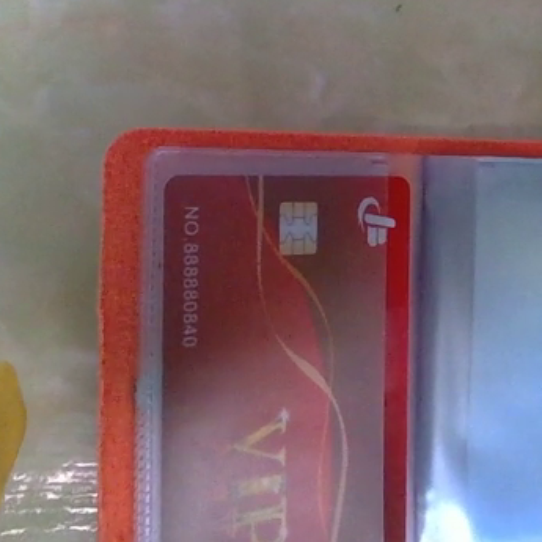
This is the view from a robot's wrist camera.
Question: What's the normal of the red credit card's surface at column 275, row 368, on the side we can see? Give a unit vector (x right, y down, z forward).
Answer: [0.22, 0.21, -0.95]

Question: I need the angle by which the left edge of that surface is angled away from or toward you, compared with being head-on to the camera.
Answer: toward me by 14°

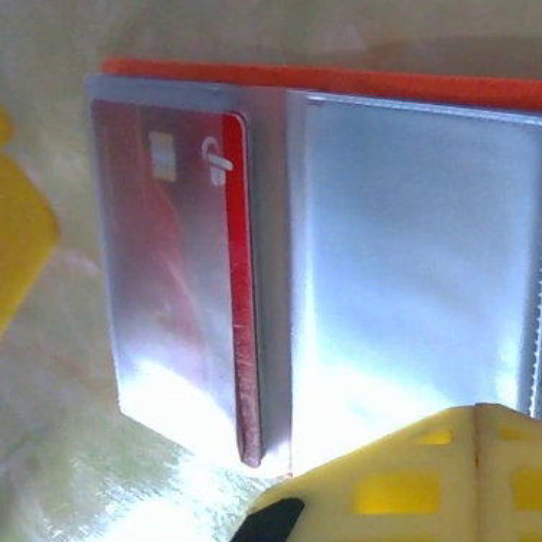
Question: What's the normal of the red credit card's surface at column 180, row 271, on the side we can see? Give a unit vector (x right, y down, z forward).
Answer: [-0.72, 0.26, -0.65]

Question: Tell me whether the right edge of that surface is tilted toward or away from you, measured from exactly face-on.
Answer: toward me

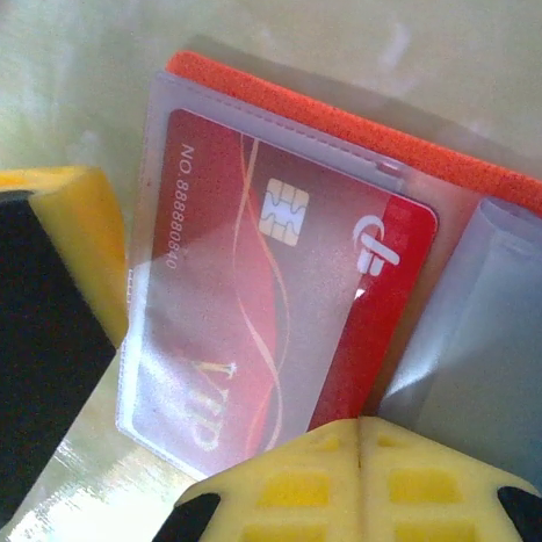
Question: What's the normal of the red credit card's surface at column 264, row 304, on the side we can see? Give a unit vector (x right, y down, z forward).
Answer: [-0.55, 0.31, -0.78]

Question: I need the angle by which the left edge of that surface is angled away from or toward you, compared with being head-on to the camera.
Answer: away from me by 37°

